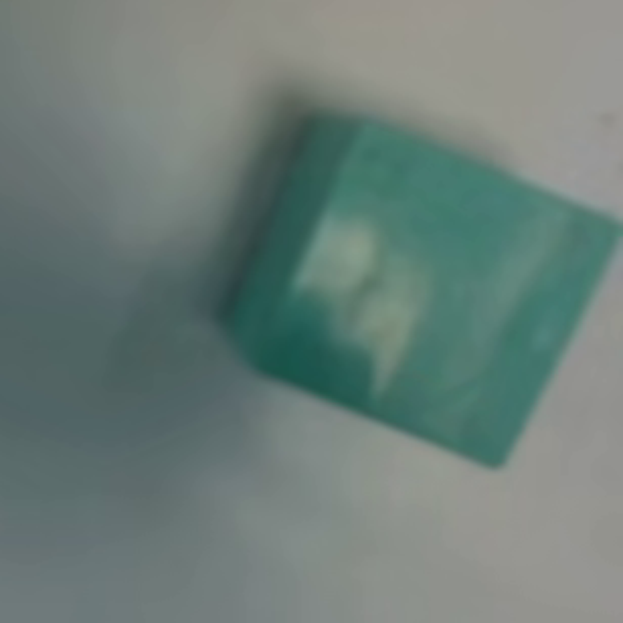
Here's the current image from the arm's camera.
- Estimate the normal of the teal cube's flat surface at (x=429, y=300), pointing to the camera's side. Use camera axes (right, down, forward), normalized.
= x=0.12, y=0.16, z=-0.98
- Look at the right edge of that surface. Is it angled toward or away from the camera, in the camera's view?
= Away.
